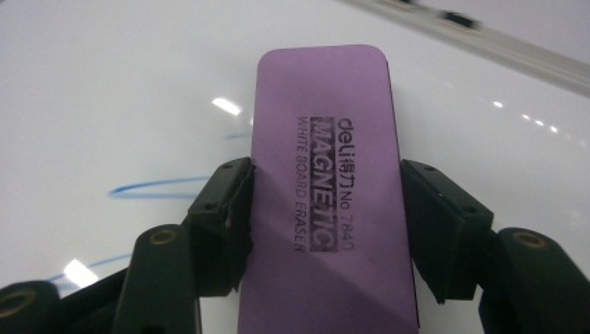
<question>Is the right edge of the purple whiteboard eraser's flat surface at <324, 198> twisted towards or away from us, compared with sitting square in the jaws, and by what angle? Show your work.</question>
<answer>Normal (right, down, forward): (-0.10, -0.29, -0.95)
Line between the fingertips: (1.00, 0.01, 0.01)
Result: Towards by 6°</answer>
